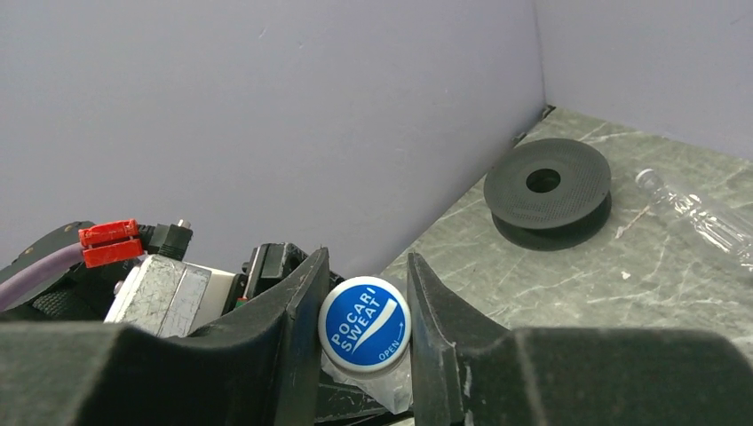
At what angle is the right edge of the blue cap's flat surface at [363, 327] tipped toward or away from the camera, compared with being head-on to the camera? Toward the camera by 5°.
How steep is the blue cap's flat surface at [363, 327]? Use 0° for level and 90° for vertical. 30°.
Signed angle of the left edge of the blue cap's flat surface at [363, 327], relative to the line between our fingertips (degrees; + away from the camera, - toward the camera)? 1
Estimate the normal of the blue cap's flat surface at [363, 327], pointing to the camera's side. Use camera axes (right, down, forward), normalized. (-0.05, -0.36, -0.93)
